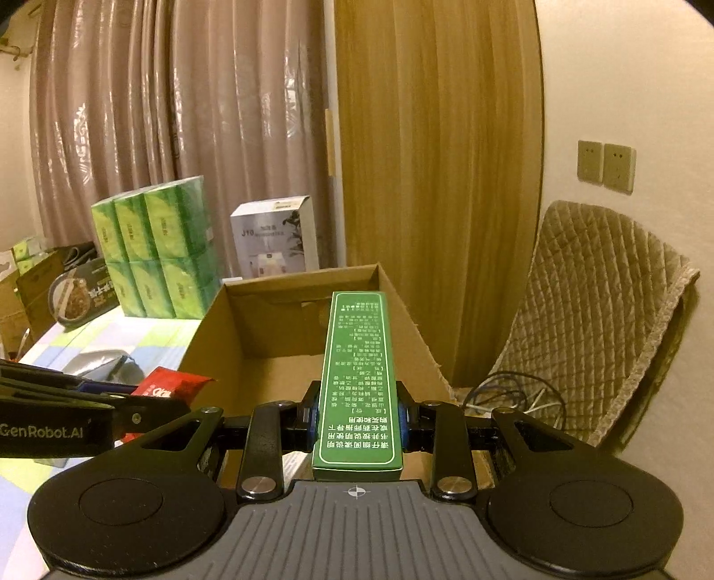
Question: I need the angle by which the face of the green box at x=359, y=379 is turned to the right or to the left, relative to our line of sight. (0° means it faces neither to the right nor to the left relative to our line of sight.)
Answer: 3 deg to the left

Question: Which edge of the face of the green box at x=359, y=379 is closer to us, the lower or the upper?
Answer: The lower edge

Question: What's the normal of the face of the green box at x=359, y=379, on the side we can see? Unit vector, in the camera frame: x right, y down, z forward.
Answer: (-0.04, -0.87, -0.50)

